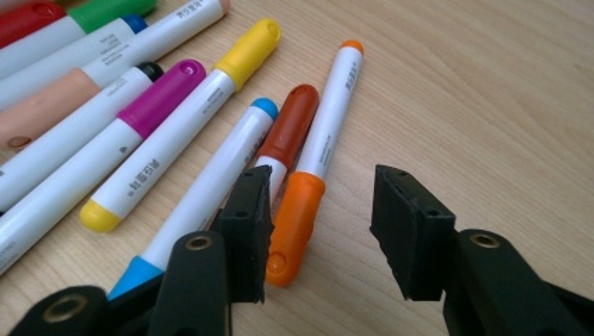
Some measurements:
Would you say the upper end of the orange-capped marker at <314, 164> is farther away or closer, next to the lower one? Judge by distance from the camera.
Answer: Farther away.
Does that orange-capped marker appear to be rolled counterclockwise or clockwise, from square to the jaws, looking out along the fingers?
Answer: Clockwise.
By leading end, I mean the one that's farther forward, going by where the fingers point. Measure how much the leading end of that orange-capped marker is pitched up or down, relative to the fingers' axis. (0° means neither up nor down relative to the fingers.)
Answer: 47° up.
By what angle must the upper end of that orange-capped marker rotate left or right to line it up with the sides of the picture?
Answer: Turn it 19° left.
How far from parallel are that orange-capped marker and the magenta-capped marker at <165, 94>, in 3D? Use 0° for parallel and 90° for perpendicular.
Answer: 13°.
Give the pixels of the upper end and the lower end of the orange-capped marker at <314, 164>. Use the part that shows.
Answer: <356, 41> and <272, 283>
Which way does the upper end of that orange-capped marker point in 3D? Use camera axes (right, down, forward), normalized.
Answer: x=0.32, y=-0.86, z=0.41
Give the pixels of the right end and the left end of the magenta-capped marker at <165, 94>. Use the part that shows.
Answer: <198, 62> and <131, 127>
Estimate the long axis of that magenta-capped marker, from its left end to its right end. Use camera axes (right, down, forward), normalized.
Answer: x=0.52, y=-0.76, z=0.39
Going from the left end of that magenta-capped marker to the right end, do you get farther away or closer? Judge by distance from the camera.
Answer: Farther away.
